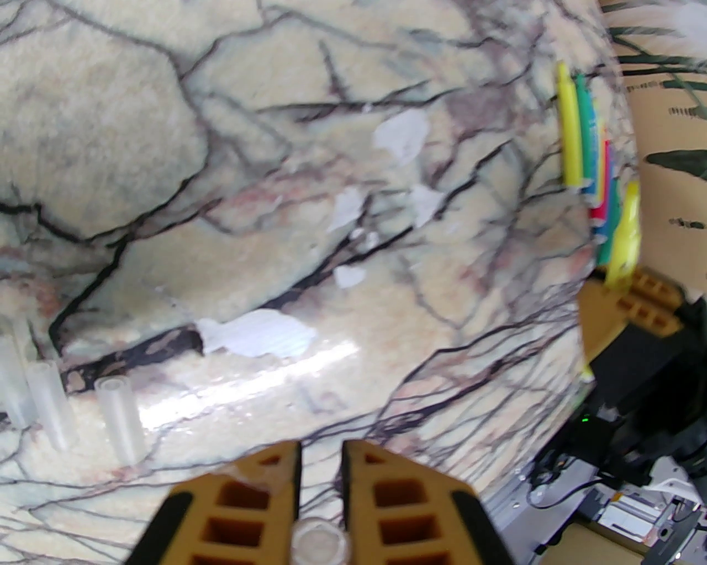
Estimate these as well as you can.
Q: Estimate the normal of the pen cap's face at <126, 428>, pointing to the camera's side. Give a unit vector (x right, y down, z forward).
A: [0.53, 0.20, -0.82]
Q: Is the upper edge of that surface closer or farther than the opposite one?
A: closer
